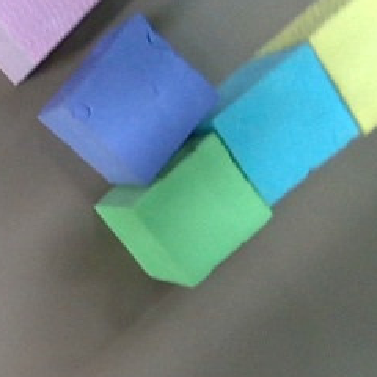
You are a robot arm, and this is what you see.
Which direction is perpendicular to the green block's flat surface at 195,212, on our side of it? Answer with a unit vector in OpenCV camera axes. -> (0.43, 0.02, -0.90)
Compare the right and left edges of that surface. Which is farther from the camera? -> the right edge
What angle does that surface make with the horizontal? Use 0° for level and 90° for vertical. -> 1 degree
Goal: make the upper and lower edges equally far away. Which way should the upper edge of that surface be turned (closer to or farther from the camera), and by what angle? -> turn it farther from the camera by 4 degrees
